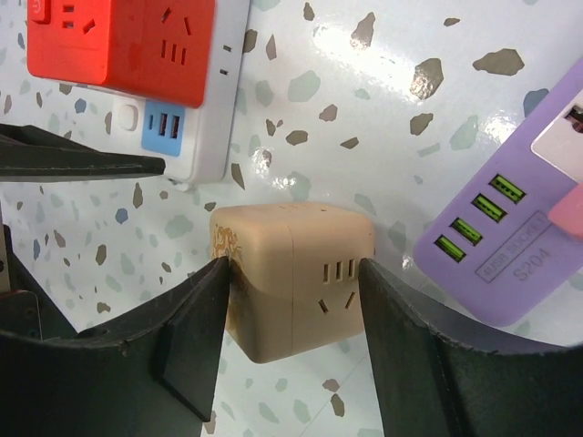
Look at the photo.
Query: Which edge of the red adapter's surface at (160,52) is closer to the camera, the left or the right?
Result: The left edge
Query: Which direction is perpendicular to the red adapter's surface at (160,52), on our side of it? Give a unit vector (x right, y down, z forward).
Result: x=0.86, y=0.26, z=-0.43
